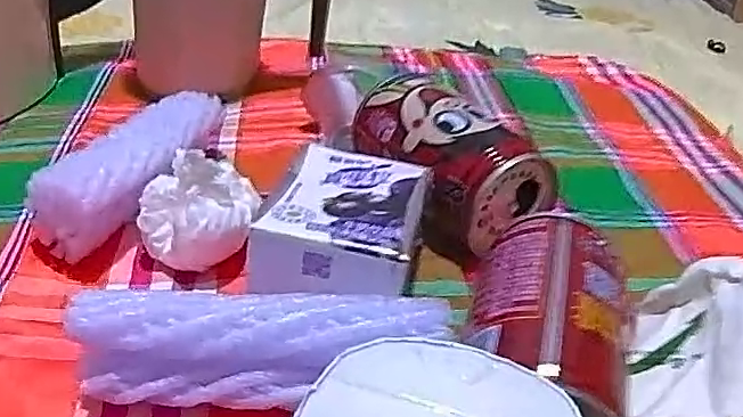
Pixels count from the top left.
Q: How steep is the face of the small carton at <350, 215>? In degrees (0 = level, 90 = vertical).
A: 6 degrees.
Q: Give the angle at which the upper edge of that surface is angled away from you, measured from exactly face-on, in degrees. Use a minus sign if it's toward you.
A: 63
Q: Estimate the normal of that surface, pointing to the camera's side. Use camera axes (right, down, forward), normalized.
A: [0.11, -0.89, -0.44]
